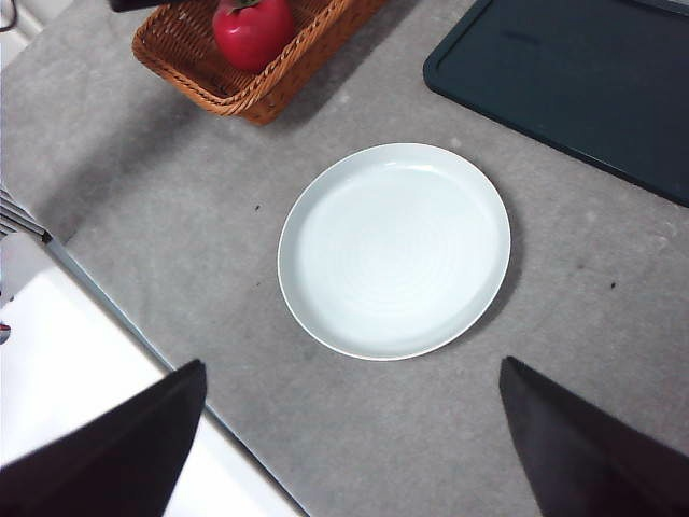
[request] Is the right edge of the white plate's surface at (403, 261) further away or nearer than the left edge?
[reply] Nearer.
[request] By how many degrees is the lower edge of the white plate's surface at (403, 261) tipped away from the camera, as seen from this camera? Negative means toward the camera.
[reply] -22
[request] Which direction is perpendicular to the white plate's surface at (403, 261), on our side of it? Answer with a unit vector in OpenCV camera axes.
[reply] (-0.30, -0.37, -0.88)
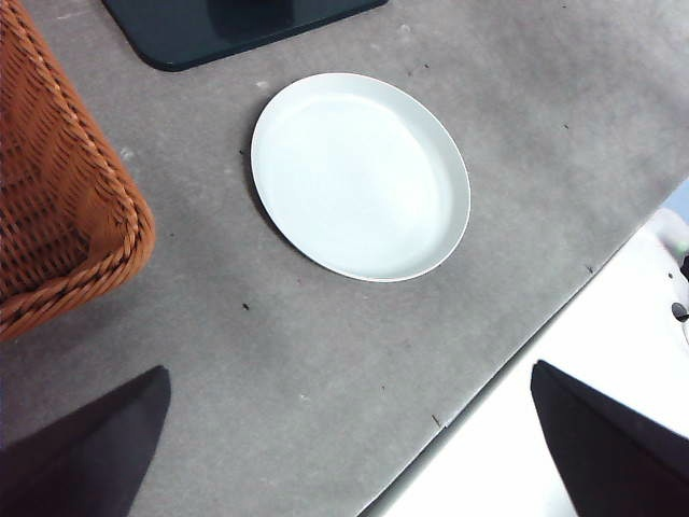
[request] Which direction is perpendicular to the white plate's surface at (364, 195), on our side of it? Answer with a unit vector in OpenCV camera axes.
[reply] (0.33, -0.33, -0.88)
